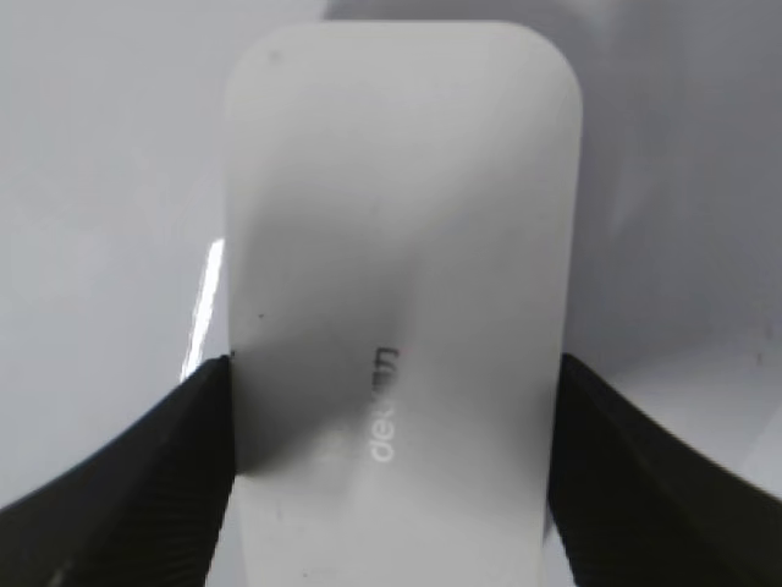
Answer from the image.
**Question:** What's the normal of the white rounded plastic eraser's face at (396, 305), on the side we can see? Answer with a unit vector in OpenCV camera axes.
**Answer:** x=-0.09, y=0.25, z=-0.96

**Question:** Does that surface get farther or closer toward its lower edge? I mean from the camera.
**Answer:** Farther

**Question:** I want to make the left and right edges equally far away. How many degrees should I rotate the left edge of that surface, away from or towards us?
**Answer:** Turn it 5 degrees towards us

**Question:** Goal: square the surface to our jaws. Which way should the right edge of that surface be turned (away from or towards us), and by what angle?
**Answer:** Turn it 7 degrees away from us

